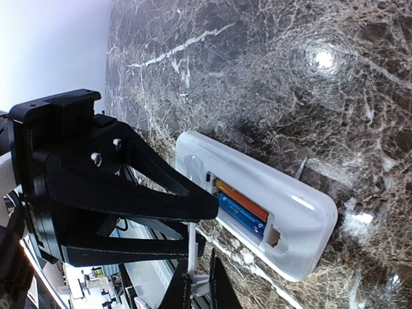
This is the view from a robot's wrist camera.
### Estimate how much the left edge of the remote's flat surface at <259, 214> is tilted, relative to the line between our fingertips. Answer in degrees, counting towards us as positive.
-57

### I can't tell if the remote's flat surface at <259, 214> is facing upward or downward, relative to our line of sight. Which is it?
down

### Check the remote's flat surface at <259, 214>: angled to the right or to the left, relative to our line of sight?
left

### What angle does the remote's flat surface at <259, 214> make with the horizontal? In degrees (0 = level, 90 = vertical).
1°

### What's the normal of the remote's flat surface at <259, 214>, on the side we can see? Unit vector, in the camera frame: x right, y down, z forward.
x=-0.82, y=0.10, z=-0.56

